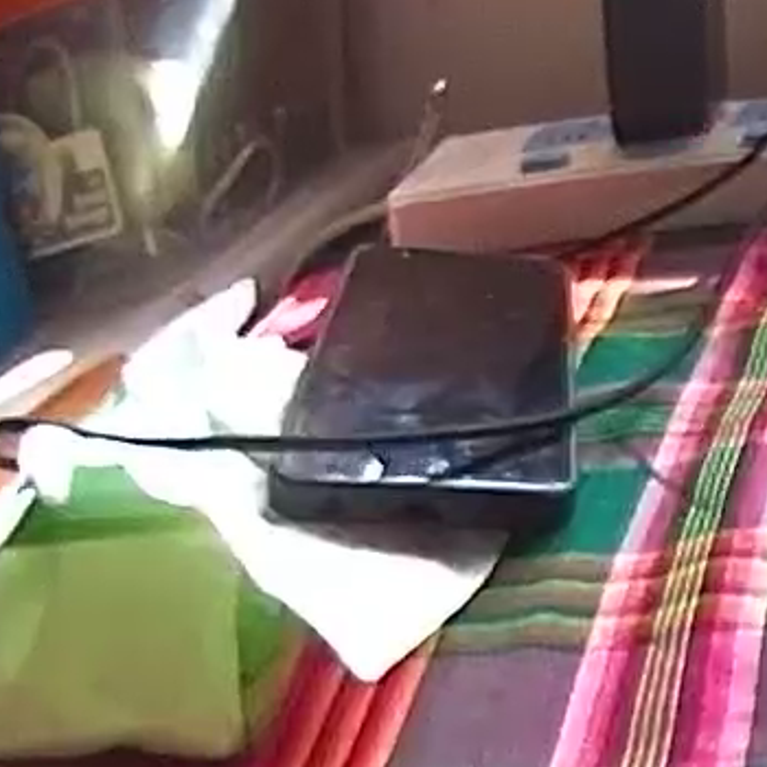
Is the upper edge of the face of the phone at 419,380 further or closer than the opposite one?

further

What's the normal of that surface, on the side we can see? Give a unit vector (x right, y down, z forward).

[0.07, -0.91, -0.41]

